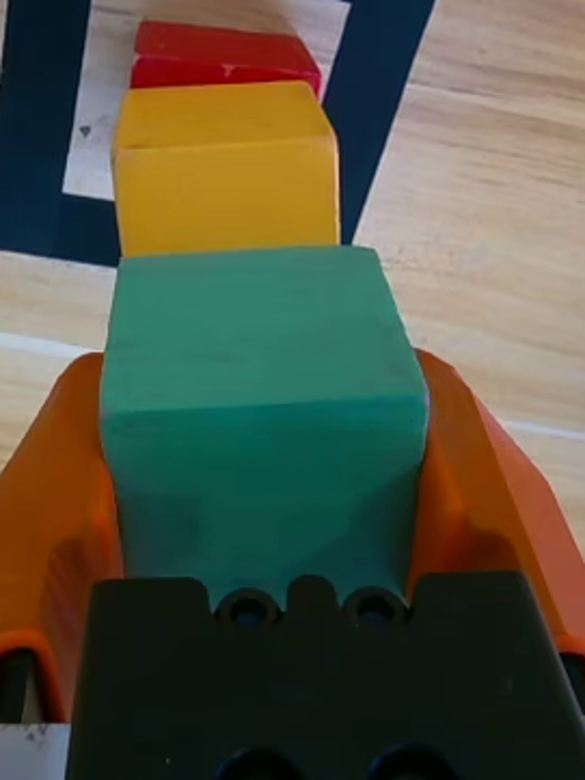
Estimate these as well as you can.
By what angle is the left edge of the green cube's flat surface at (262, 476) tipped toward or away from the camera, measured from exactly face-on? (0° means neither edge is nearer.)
Toward by 5 deg.
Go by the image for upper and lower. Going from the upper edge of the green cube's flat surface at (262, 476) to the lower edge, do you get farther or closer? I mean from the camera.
Farther.
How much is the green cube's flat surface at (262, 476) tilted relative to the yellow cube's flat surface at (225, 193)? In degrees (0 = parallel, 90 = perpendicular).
4 deg.
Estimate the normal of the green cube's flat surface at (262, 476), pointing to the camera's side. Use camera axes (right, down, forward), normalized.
[0.10, 0.59, -0.80]
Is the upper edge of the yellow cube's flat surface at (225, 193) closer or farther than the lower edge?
Closer.
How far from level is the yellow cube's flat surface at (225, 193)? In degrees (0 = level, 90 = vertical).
2 deg.
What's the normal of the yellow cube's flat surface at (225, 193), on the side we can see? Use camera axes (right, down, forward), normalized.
[0.12, 0.53, -0.84]
